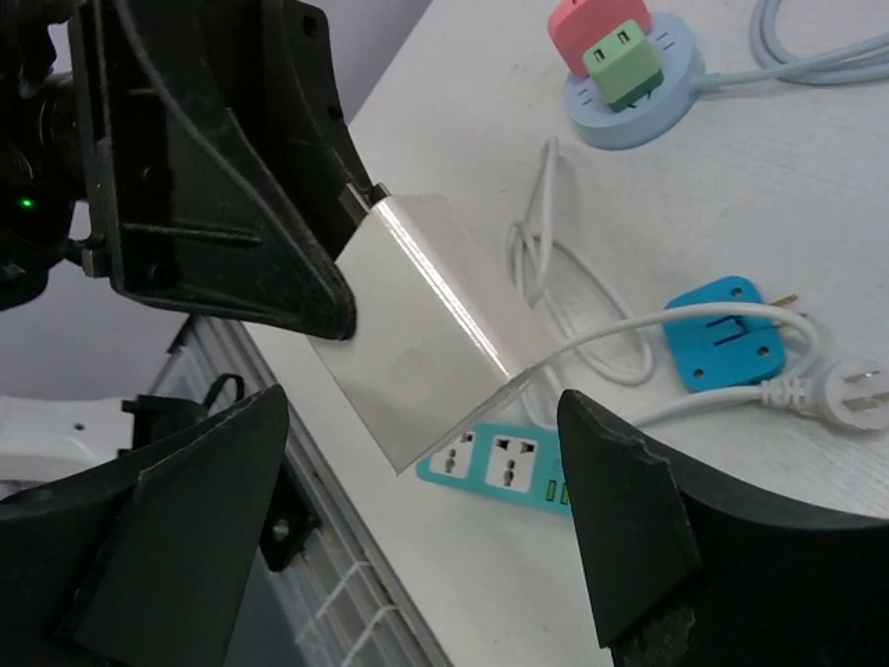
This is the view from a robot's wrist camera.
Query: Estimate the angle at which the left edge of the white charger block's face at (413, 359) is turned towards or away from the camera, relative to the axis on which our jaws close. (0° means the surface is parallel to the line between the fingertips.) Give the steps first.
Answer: Normal (right, down, forward): (-0.56, 0.19, -0.80)
Line between the fingertips: (1.00, 0.01, 0.00)
Result: away by 34 deg
